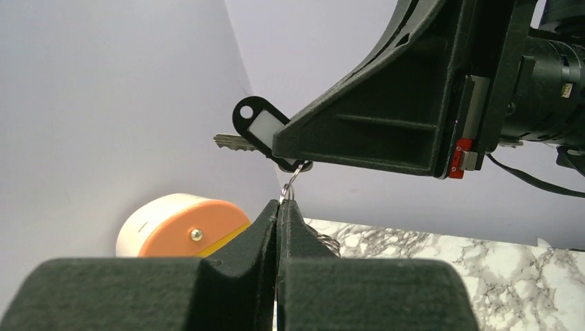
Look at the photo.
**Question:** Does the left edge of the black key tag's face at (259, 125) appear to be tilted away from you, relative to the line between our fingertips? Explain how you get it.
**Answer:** Normal (right, down, forward): (0.23, 0.12, -0.96)
Line between the fingertips: (1.00, 0.00, 0.00)
Result: nope

